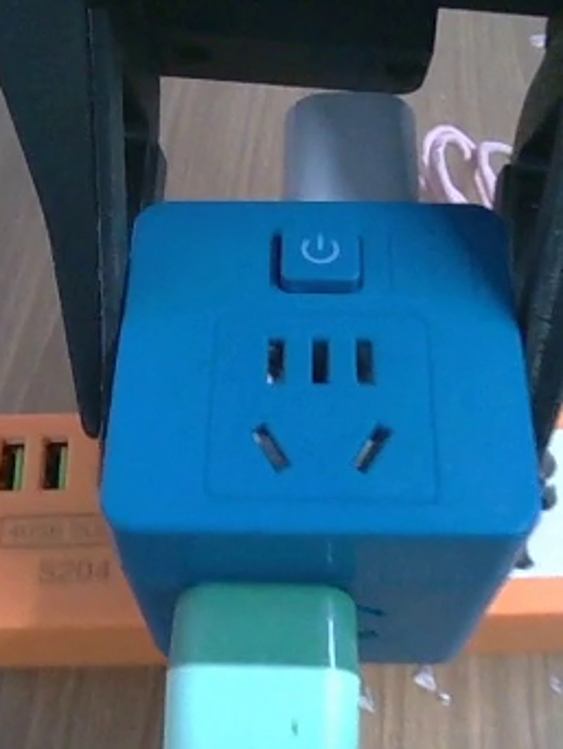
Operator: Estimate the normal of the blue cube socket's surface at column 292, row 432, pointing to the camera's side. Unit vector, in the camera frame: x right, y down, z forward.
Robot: x=0.00, y=-0.59, z=-0.81
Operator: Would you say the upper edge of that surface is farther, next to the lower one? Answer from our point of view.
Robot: yep
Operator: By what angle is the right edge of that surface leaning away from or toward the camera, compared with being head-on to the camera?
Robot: 1 degree away
